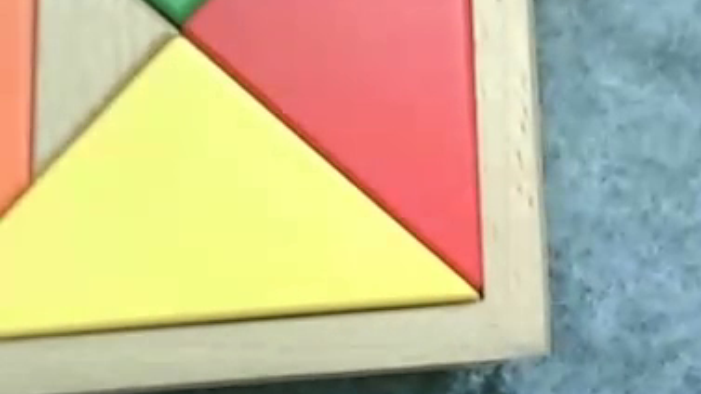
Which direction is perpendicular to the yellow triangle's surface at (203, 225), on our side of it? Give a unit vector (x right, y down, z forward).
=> (-0.33, -0.28, -0.90)
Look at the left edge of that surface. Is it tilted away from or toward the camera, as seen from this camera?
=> Away.
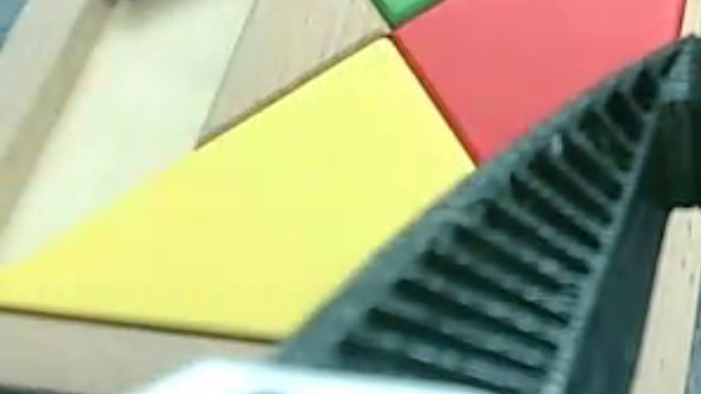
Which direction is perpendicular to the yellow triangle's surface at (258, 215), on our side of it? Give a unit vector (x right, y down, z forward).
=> (-0.26, -0.31, -0.92)
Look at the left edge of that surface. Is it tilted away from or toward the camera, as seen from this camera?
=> Away.
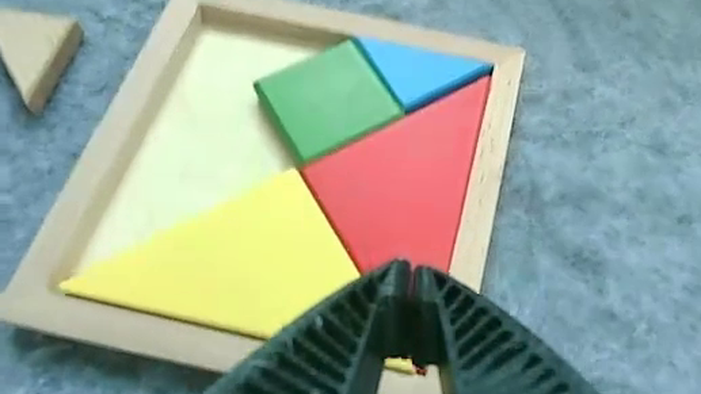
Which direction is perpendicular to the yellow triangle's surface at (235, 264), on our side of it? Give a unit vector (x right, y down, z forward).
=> (-0.08, -0.42, -0.90)
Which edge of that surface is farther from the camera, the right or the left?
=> Left.
